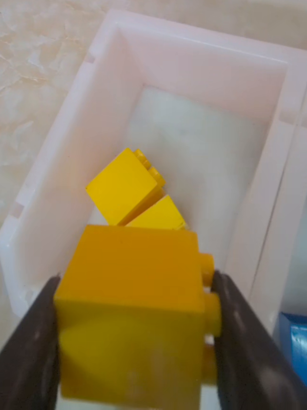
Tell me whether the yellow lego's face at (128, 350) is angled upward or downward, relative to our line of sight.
Down

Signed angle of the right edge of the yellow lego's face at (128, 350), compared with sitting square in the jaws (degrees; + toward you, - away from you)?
6

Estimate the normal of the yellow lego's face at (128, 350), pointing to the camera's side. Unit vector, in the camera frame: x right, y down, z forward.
(-0.04, 0.40, -0.92)

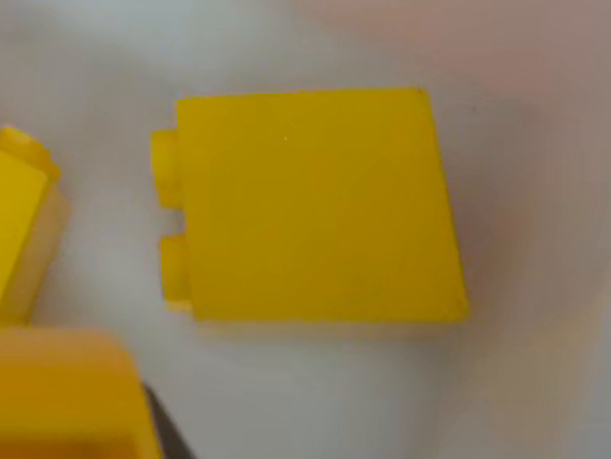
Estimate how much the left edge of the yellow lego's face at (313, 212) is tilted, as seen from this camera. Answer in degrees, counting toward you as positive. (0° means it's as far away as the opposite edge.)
4

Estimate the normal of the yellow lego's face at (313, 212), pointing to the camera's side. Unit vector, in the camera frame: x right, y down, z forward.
(0.07, -0.12, -0.99)

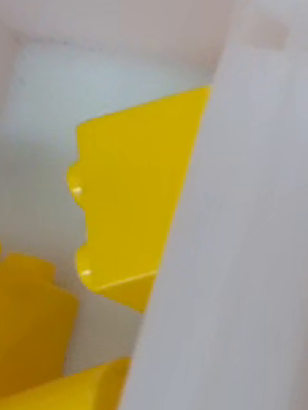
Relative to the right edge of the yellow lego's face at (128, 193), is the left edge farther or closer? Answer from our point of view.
Farther

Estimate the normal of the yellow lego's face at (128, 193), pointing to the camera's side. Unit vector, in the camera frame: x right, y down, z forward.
(-0.52, -0.28, -0.81)

